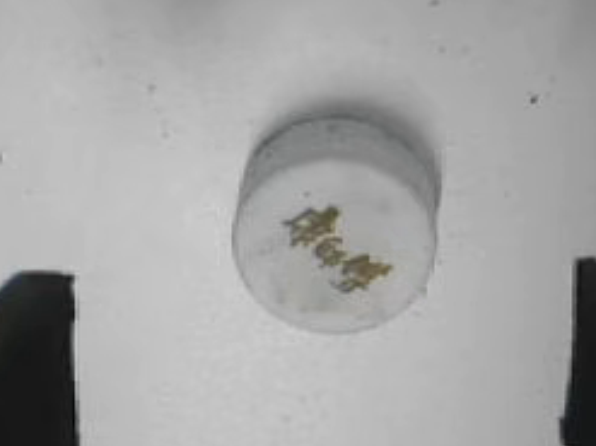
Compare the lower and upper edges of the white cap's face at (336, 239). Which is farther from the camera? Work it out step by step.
Normal (right, down, forward): [-0.06, 0.47, -0.88]
Result: lower
